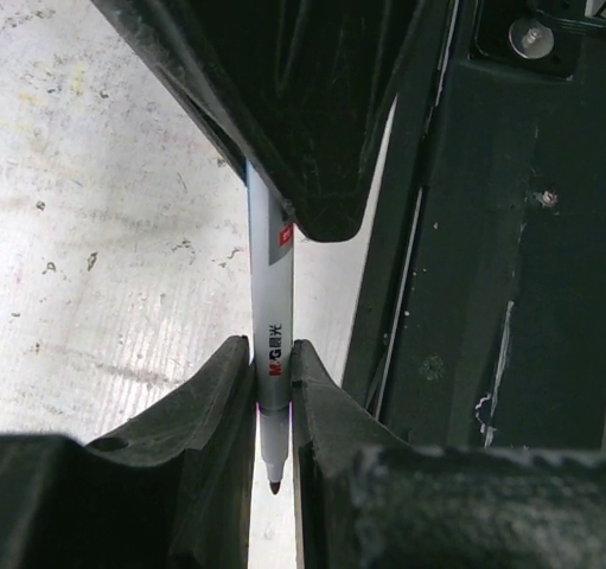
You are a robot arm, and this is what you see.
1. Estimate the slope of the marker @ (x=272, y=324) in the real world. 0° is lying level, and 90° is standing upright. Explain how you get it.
Ends: upper (x=269, y=161); lower (x=275, y=493)
Axis, lower to upper (right, down, forward): (0.01, -0.92, -0.40)
Up: (0.11, -0.14, -0.98)
Result: 32°
